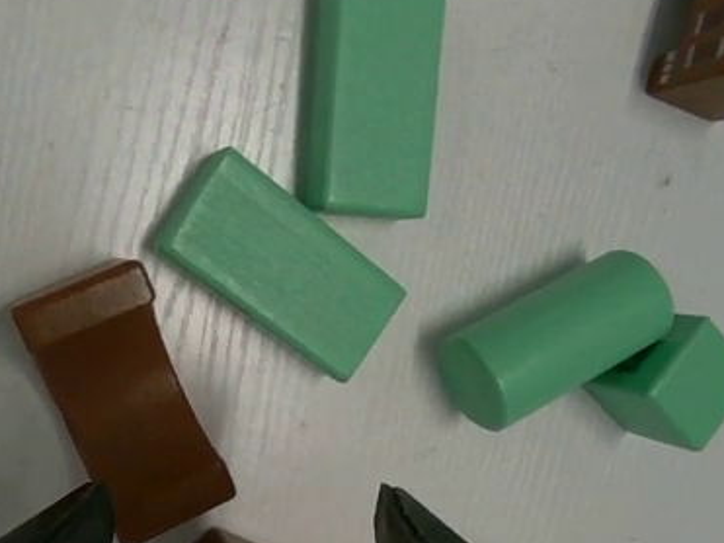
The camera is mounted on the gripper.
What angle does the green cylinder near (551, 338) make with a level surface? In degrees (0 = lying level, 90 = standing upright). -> 1°
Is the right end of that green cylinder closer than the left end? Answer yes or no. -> no
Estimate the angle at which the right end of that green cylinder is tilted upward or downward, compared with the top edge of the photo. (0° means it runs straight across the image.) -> upward by 29°
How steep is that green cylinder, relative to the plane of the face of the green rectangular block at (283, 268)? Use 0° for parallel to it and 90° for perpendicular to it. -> 2°
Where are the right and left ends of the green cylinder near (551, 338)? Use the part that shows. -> (662, 278) and (449, 394)
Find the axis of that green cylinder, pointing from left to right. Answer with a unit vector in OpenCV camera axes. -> x=0.84, y=-0.41, z=0.36
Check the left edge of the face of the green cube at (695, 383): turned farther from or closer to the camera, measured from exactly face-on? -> closer to the camera
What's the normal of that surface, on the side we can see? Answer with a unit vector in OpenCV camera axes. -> x=0.42, y=0.02, z=-0.91
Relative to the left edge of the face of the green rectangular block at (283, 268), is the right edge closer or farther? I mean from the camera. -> farther
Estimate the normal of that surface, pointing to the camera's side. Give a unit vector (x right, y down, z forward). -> x=0.43, y=0.01, z=-0.90
